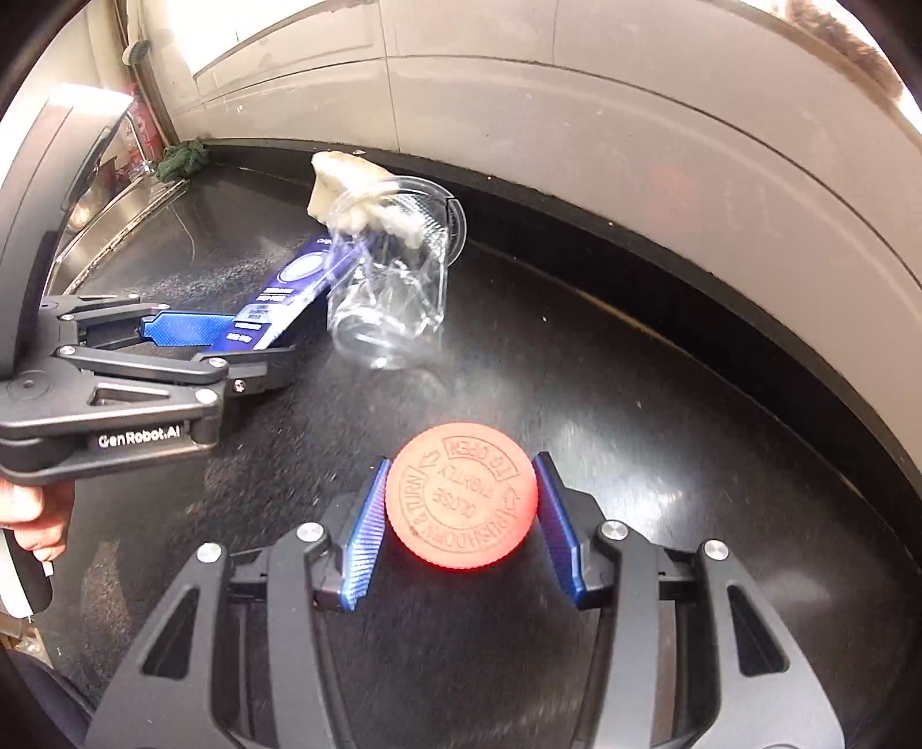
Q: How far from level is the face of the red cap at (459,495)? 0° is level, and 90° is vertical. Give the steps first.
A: Normal (right, down, forward): (0.00, -0.57, -0.82)
Up: (-0.05, -0.52, -0.85)
Result: 4 deg
